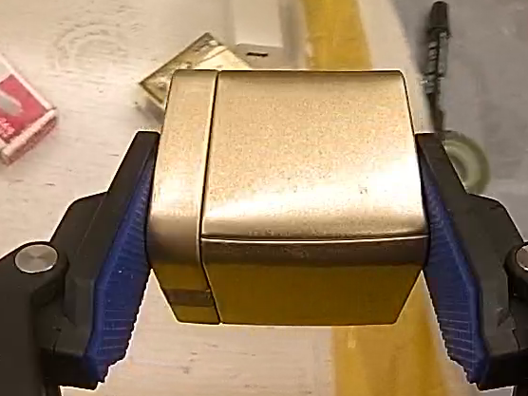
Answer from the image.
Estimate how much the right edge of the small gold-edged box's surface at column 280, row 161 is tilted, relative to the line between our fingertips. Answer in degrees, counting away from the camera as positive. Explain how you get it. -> Normal (right, down, forward): x=0.02, y=-0.44, z=-0.90
Line between the fingertips: x=1.00, y=0.01, z=-0.02
Result: 2
